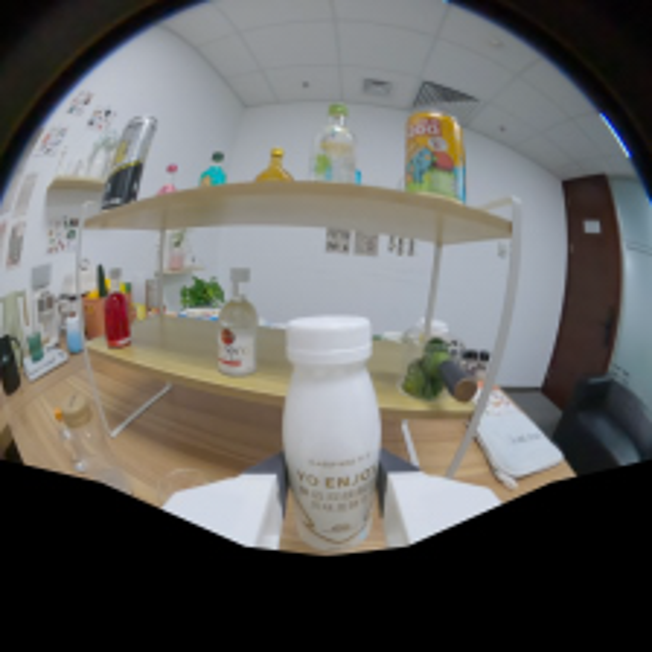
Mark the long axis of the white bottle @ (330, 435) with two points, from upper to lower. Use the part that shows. (326, 317) and (333, 548)
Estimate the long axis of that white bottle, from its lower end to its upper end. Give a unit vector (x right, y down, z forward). [-0.03, -1.00, -0.03]
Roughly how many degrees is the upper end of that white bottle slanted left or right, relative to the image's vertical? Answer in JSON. {"direction": "left", "degrees": 2}
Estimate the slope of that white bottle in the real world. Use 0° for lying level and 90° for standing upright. 74 degrees
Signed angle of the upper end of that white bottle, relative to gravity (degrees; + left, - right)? 9
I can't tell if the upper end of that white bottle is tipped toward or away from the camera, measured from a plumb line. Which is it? away
